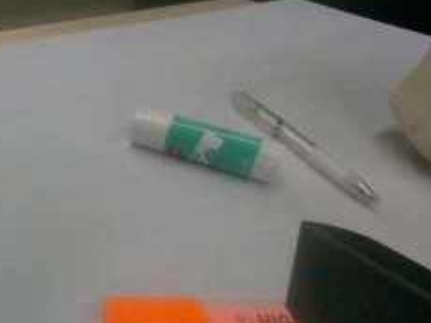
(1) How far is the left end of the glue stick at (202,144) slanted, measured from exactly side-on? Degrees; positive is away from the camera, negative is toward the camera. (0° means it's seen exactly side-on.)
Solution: 7
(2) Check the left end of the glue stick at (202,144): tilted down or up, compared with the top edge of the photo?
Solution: up
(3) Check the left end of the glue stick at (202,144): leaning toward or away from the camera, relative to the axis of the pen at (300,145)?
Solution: toward
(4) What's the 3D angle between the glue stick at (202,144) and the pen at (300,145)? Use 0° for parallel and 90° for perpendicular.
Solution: 43°
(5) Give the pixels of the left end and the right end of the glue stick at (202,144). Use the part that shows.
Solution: (131,123) and (278,166)
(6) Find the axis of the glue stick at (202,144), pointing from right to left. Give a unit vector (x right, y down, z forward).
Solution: [-0.94, -0.32, 0.07]
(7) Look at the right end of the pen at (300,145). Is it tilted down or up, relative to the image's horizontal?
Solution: down
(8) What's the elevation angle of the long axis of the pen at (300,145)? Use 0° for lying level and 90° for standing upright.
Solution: 0°
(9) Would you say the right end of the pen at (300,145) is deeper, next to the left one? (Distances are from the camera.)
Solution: no
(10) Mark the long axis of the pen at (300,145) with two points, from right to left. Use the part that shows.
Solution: (378,203) and (231,93)
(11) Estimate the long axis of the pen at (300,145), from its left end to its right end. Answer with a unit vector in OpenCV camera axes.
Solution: [0.54, 0.56, -0.62]
